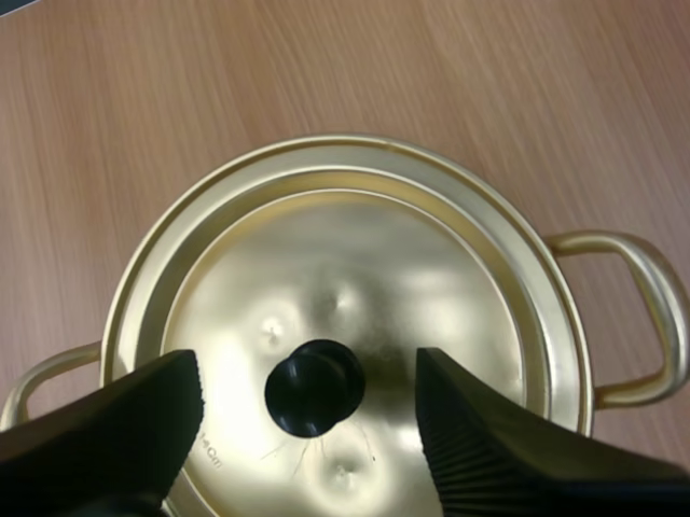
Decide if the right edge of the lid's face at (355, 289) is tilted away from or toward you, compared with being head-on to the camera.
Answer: Toward.
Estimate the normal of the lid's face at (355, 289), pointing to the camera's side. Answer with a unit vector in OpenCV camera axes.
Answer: [-0.20, -0.10, -0.97]
